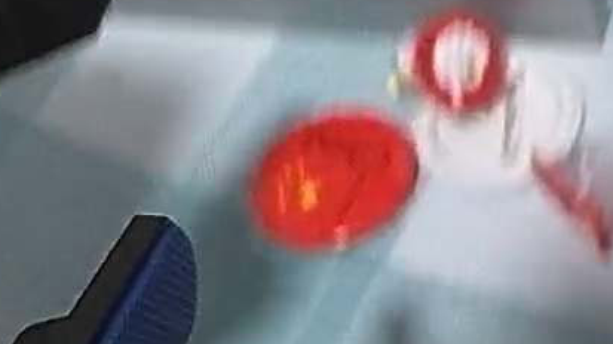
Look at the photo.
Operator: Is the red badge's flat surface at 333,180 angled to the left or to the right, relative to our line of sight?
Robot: Left
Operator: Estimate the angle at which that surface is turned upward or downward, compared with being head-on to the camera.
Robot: 38° up
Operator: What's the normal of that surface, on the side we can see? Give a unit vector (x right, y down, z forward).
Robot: x=-0.32, y=-0.59, z=-0.74
